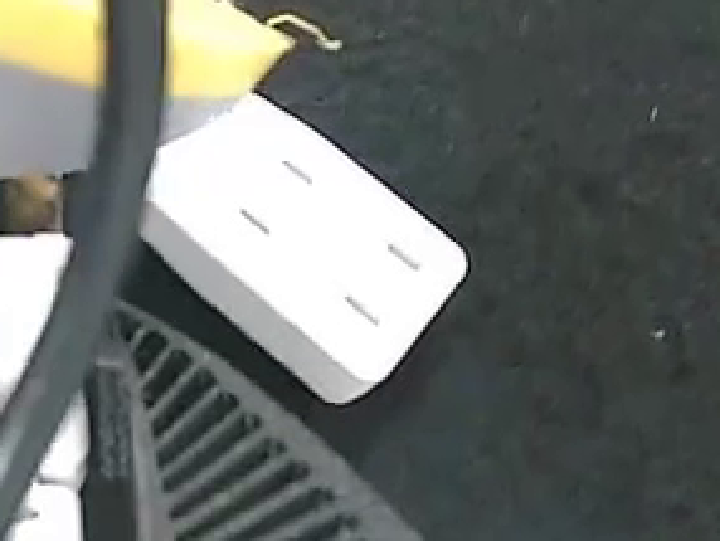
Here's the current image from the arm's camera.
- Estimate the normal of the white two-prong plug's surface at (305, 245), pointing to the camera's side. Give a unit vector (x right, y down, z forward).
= [0.28, -0.31, -0.91]
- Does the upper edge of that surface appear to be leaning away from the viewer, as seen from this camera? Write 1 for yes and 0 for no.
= 1
